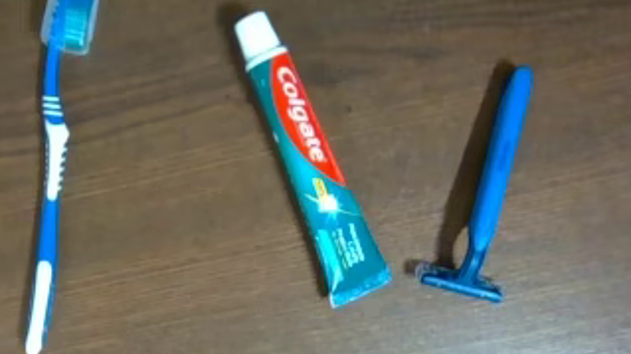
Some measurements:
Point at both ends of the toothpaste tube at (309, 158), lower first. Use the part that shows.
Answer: (365, 296) and (250, 14)
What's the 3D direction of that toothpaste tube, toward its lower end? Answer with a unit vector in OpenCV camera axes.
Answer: [0.39, 0.92, 0.06]
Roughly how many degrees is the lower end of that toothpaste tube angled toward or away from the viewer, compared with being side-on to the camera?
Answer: away by 2 degrees
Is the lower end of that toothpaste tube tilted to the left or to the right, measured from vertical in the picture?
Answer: right
